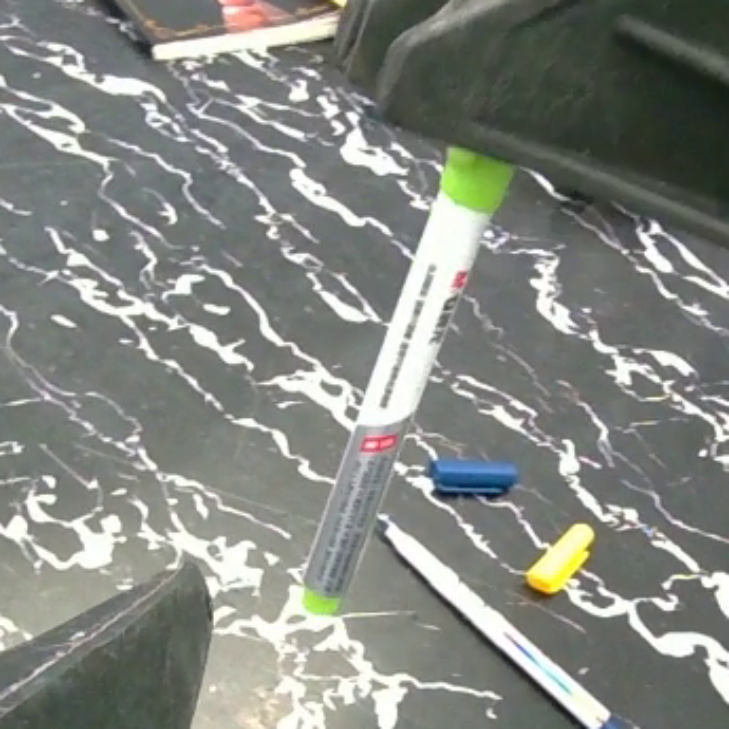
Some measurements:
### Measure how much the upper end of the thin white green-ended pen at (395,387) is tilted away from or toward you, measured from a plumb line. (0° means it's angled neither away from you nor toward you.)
Away by 16°.

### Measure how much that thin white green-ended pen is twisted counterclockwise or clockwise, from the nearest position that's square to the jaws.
CW by 21°.

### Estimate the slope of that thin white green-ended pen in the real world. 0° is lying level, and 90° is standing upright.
74°.

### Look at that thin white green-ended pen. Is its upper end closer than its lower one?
Yes.

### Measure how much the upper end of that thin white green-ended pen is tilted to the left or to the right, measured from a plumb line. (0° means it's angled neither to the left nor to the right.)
Left by 3°.

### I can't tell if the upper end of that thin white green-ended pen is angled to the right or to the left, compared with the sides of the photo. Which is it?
Right.

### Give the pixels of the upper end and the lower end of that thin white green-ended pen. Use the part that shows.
(480,154) and (314,613)

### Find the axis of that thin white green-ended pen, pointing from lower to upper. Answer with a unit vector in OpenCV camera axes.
x=0.27, y=-0.81, z=-0.51

